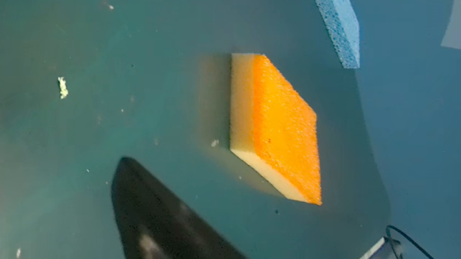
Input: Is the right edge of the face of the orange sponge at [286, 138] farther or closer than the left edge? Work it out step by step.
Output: Normal (right, down, forward): x=0.94, y=0.04, z=-0.33
Result: farther
